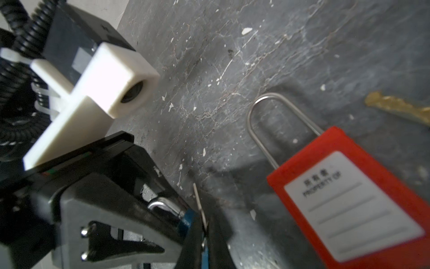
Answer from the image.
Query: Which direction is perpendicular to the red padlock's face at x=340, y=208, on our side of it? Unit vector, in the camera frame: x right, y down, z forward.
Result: (-0.64, -0.12, -0.76)
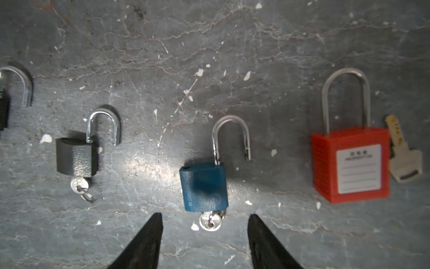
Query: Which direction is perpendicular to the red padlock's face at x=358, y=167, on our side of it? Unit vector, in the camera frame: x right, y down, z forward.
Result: (-0.03, 0.17, -0.98)
